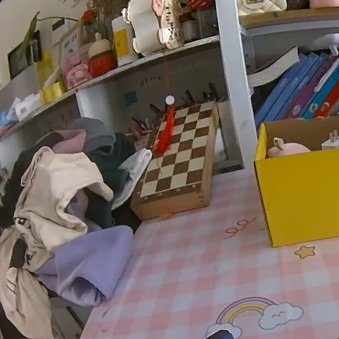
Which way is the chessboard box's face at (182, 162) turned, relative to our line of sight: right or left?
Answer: left
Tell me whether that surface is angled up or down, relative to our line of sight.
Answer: up
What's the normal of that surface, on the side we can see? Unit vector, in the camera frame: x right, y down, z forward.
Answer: [-0.41, -0.68, -0.62]
